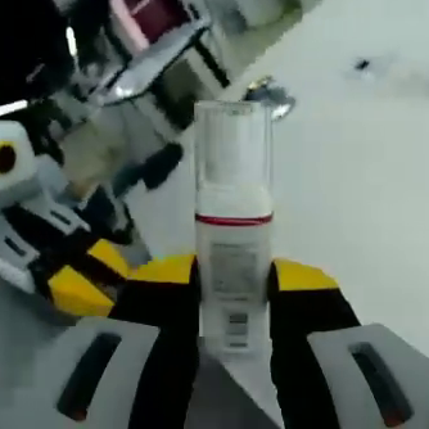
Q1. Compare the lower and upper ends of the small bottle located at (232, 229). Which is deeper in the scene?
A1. lower

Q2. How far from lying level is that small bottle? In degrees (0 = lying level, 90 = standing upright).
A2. 46 degrees

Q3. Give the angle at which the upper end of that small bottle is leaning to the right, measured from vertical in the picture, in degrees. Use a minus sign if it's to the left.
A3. 0

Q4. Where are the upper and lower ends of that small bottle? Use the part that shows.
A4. (232, 101) and (233, 355)

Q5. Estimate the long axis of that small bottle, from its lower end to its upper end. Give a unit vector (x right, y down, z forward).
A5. [-0.01, -0.94, -0.33]

